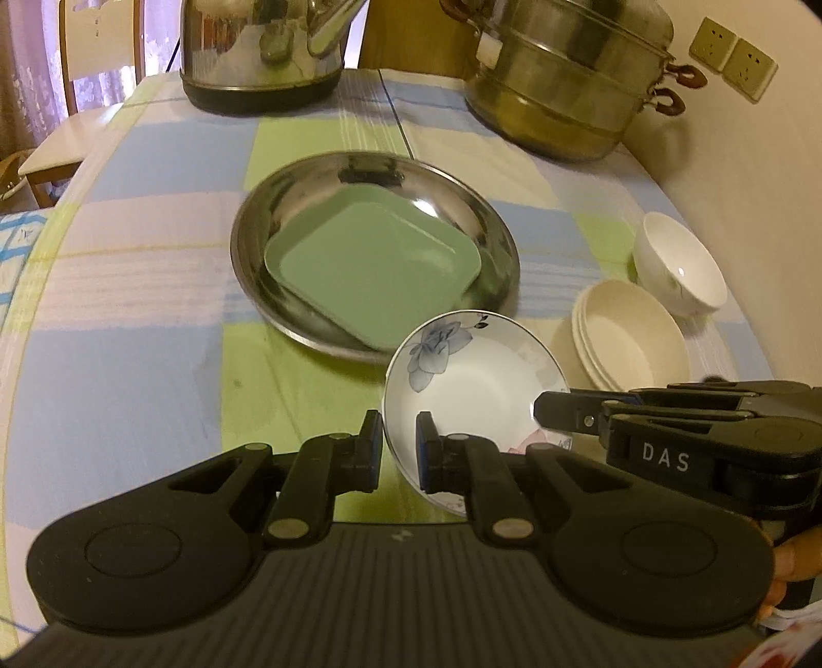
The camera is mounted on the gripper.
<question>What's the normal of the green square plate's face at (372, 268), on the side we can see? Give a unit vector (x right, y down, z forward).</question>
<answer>[0.21, -0.51, -0.83]</answer>
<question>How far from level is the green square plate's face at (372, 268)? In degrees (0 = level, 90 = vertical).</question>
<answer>1°</answer>
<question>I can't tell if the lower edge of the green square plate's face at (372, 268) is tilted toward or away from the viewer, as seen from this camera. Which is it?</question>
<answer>Toward</answer>
